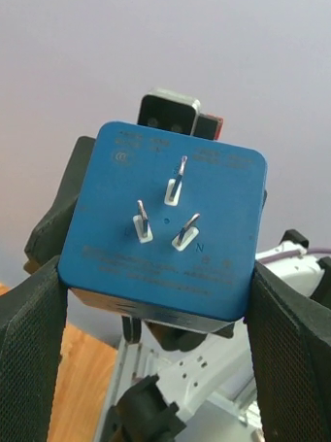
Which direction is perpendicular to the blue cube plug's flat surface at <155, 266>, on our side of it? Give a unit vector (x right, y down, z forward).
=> x=0.01, y=-0.29, z=-0.96
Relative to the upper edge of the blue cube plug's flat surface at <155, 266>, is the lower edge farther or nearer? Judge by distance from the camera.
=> nearer
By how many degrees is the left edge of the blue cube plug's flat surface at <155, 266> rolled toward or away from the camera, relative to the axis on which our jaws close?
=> 0 degrees
